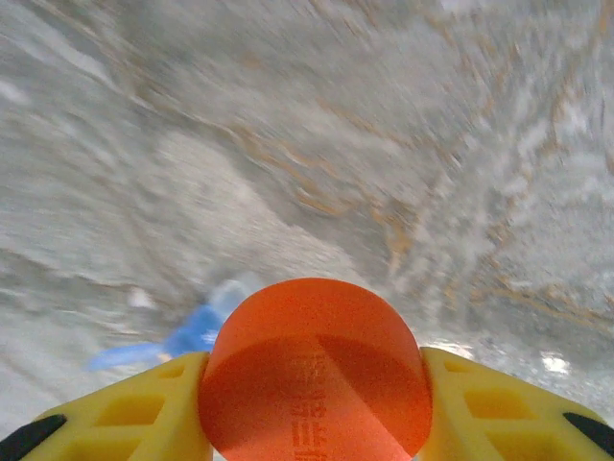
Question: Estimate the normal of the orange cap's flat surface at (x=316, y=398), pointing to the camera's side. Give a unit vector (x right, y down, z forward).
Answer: x=-0.03, y=0.30, z=-0.95

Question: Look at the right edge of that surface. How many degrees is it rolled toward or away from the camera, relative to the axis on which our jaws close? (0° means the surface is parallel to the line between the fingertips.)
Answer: Toward by 2 degrees.

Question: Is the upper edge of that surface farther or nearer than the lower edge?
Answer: Nearer.

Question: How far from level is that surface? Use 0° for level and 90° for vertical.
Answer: 18 degrees.

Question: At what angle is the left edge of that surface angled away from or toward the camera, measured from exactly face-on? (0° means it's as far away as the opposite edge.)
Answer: Away by 1 degree.

